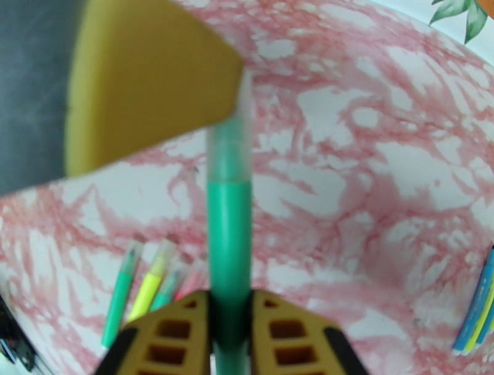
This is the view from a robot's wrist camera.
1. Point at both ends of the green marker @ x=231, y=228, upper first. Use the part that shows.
x=233, y=75 and x=229, y=374
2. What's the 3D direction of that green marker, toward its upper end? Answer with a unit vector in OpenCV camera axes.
x=0.02, y=-1.00, z=-0.07
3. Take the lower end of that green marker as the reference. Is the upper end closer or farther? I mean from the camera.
closer
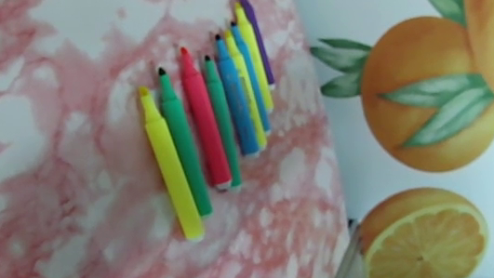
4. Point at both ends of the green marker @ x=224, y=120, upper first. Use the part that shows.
x=207, y=55 and x=239, y=186
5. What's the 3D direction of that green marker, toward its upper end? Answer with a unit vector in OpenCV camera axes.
x=-0.23, y=-0.97, z=-0.09
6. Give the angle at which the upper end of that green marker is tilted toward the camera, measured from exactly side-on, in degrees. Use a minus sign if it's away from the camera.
2
